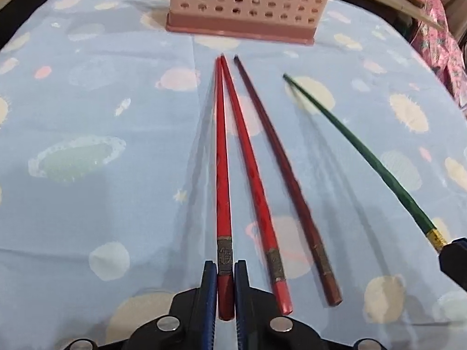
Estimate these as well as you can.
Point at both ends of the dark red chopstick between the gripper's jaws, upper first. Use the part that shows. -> (x=218, y=58) and (x=227, y=320)
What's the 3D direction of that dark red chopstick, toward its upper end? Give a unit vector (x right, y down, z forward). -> x=-0.05, y=-0.68, z=0.73
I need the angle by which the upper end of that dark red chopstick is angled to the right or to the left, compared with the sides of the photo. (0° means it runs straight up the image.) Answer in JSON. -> {"direction": "left", "degrees": 2}
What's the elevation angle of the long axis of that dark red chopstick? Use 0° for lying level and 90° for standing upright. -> 13°
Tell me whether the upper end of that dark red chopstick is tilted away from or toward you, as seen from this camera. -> away
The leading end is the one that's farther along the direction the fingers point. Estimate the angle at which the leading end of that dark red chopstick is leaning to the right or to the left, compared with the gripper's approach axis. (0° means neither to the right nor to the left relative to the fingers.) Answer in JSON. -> {"direction": "left", "degrees": 2}
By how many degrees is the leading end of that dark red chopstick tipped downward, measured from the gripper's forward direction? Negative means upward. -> -32
